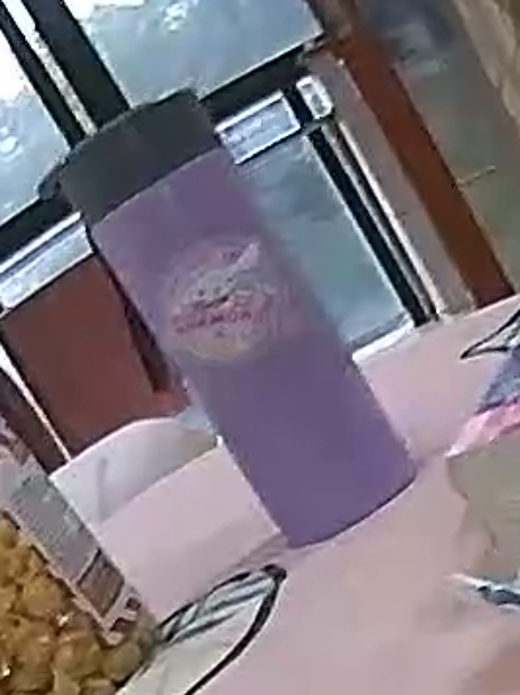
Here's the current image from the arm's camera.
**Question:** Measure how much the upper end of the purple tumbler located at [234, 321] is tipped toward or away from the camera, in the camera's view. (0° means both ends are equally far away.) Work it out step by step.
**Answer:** Ends: upper [109, 124]; lower [361, 522]
Axis, lower to upper (right, down, forward): x=-0.53, y=-0.84, z=-0.08
Result: 3 degrees toward

